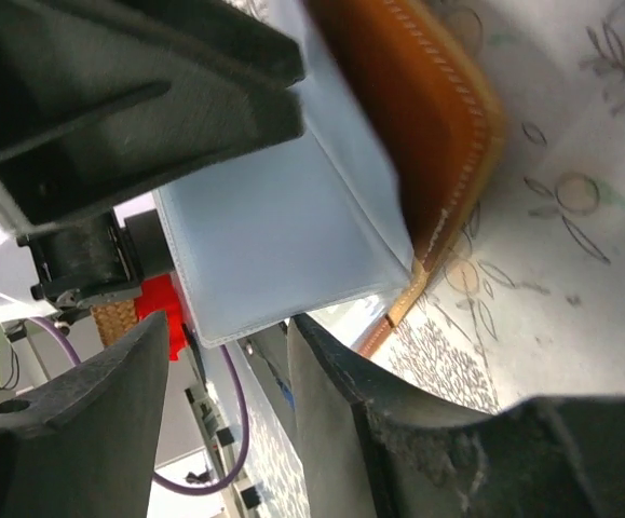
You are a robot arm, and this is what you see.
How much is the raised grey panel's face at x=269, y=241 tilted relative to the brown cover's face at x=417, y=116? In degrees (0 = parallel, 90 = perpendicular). 75°
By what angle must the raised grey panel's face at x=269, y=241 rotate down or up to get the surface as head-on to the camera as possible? turn it 9° down
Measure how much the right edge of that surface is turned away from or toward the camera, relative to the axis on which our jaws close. 6° toward
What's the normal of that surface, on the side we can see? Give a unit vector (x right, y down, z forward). (0.05, -0.12, -0.99)
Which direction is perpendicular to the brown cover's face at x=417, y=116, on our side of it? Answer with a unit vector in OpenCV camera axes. (-0.88, 0.32, -0.35)
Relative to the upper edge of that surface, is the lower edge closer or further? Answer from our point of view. further
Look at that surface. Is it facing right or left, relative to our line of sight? left
